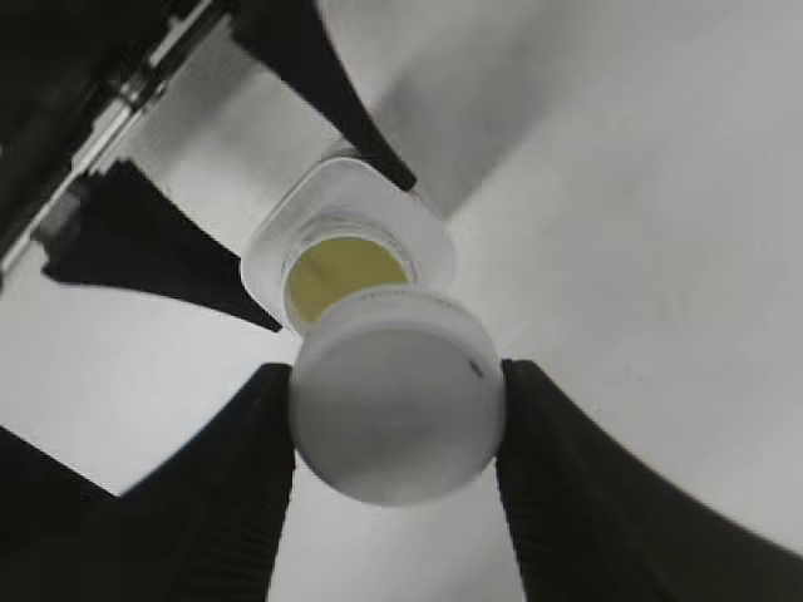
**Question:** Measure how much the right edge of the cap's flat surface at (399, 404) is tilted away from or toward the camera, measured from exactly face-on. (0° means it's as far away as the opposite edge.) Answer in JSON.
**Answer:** {"direction": "none", "degrees": 0}

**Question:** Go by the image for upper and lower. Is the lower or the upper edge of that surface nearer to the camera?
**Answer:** upper

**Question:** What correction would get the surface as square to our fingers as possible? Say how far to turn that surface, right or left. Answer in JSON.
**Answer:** {"turn": "right", "degrees": 2}

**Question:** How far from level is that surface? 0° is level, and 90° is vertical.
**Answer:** 3°

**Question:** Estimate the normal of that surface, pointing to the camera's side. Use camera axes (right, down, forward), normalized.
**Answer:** x=0.00, y=0.34, z=-0.94

